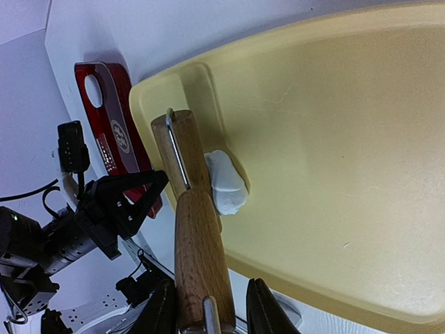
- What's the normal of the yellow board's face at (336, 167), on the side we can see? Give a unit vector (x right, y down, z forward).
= [-0.66, 0.48, -0.58]
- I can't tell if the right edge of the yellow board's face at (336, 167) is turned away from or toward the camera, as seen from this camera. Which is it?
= Toward.
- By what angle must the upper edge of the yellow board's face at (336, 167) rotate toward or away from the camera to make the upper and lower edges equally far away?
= Turn it away from the camera by 30 degrees.
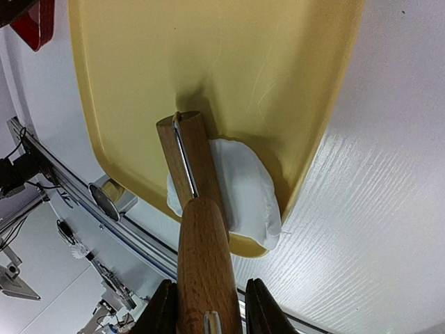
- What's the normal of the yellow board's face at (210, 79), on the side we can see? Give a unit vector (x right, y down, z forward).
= [-0.51, 0.53, -0.68]
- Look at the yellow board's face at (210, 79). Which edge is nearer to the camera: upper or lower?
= Upper.
